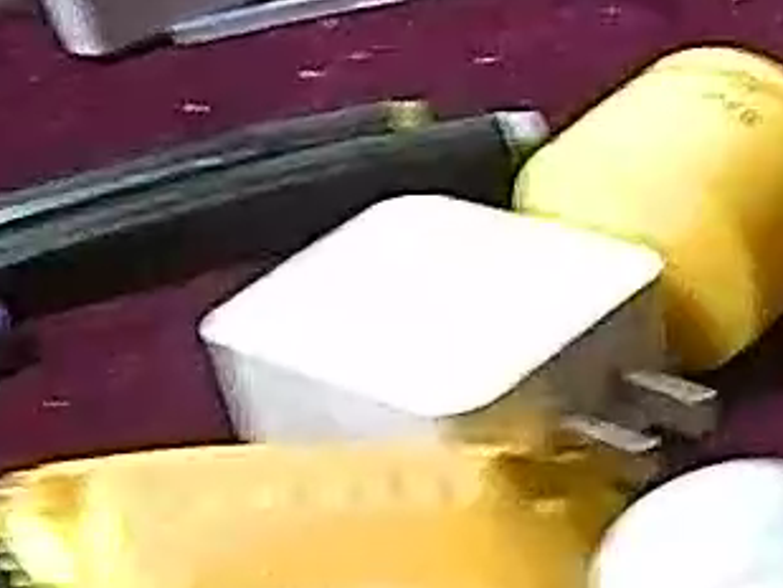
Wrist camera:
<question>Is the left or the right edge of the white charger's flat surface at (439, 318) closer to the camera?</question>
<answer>right</answer>
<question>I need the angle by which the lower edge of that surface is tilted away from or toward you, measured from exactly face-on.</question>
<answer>57 deg toward</answer>
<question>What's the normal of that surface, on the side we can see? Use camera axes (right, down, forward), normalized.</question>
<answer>x=-0.21, y=-0.83, z=-0.52</answer>
